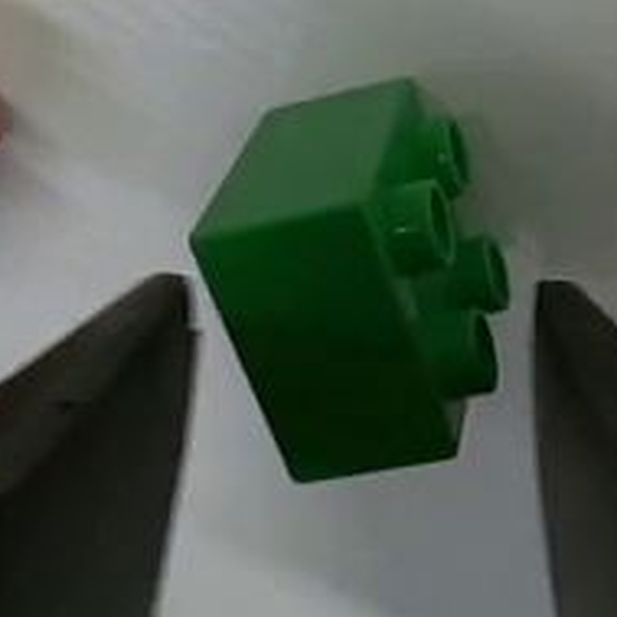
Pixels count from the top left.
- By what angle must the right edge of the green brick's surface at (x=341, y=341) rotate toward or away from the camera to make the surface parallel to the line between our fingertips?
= turn it away from the camera by 7 degrees
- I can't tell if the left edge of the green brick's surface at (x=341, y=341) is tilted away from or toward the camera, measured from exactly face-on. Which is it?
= away
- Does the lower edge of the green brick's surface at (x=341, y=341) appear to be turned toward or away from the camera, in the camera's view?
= away
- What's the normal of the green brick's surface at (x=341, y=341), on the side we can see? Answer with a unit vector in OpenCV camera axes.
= (-0.19, 0.54, -0.82)
